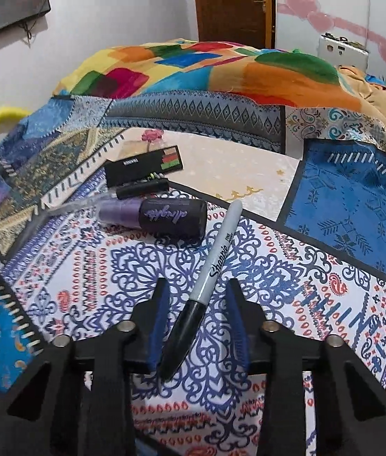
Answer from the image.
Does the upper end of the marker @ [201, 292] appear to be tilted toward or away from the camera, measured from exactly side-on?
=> Away
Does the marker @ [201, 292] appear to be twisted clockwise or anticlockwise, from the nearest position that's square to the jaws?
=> Clockwise
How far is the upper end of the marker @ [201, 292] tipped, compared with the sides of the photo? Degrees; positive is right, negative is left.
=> 24
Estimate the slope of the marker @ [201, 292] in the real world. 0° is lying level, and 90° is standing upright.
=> 0 deg
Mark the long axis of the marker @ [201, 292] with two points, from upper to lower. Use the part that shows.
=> [239, 200] and [159, 382]
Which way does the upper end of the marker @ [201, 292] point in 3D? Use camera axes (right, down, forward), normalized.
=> (0.40, -0.77, 0.50)
